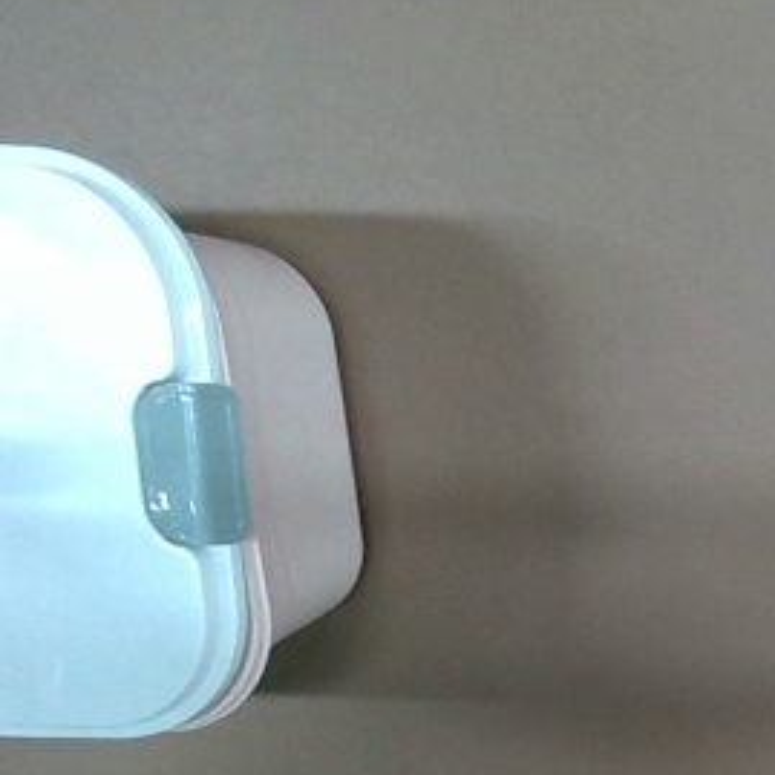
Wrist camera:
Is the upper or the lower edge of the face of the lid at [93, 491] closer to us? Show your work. Normal (right, down, forward): x=-0.47, y=0.10, z=-0.88
Result: Upper
